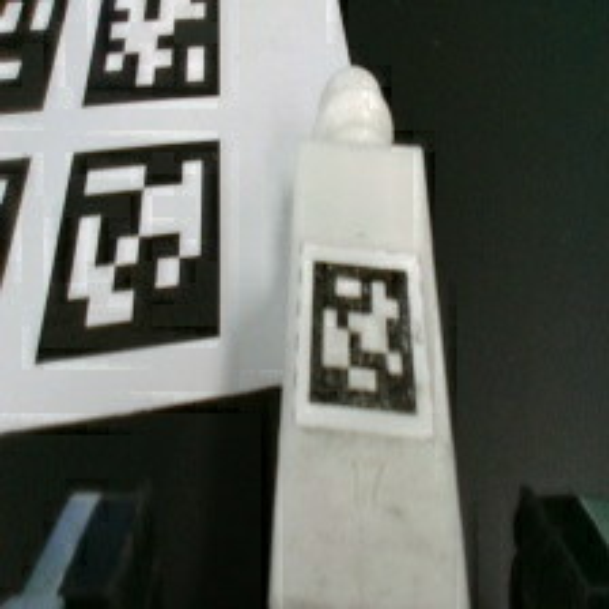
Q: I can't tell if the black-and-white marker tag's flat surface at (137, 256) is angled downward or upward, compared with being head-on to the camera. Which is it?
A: Upward
